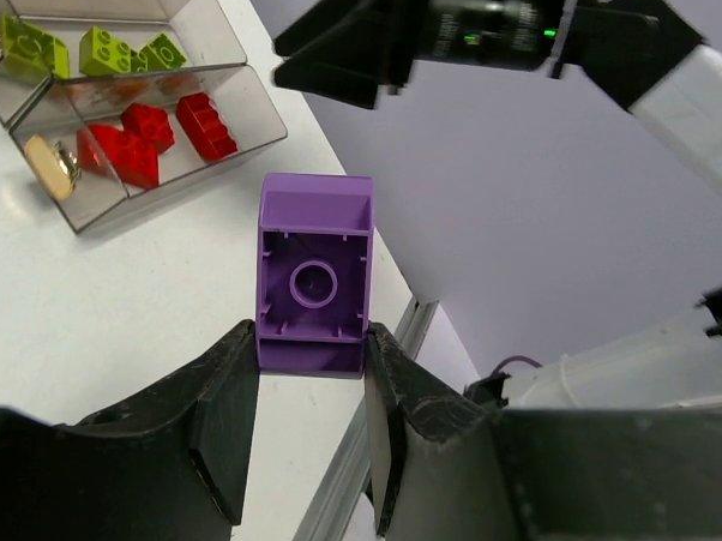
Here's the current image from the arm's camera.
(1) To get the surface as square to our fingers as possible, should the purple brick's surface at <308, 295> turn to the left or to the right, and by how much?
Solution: 0°
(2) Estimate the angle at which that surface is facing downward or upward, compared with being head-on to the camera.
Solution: downward by 8°
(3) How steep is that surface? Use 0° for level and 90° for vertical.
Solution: 60°
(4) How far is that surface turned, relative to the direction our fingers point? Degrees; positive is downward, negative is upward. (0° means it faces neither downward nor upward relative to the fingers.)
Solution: -45
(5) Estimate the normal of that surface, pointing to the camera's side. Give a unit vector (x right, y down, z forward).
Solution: [0.05, 0.09, -0.99]
